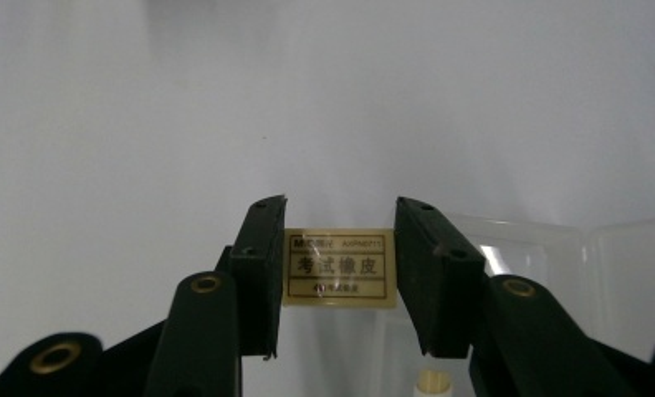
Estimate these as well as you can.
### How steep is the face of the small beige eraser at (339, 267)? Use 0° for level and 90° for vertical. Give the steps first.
Normal (right, down, forward): [-0.04, -0.32, -0.95]
Up: [0.02, -0.34, -0.94]
Result: 4 degrees

